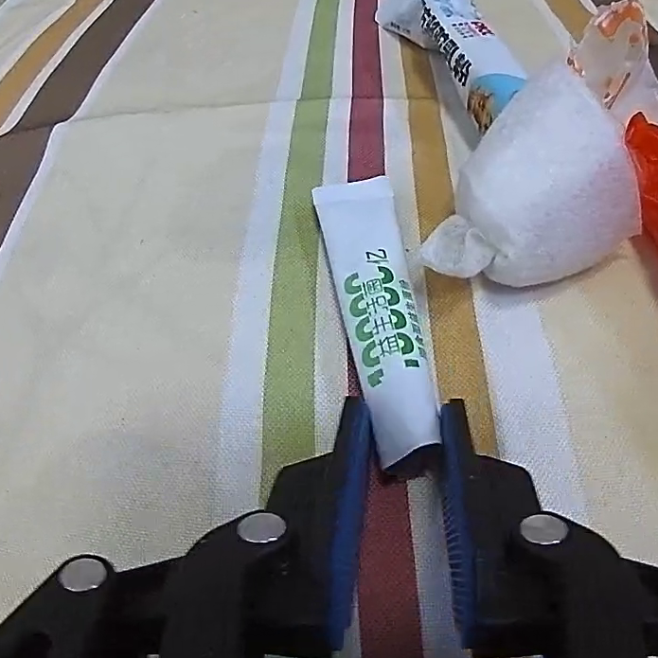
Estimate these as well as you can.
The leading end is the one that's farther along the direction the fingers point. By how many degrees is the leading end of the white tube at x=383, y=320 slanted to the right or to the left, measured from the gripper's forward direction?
15 degrees to the left
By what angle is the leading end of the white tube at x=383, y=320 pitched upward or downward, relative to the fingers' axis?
34 degrees upward
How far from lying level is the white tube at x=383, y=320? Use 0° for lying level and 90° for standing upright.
0 degrees
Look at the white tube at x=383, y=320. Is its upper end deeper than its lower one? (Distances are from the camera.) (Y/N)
Y
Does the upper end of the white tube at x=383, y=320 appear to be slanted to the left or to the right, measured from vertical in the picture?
To the left
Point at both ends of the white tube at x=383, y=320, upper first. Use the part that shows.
x=350, y=179 and x=418, y=460
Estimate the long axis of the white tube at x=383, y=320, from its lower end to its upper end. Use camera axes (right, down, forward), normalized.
[-0.13, -0.80, 0.58]
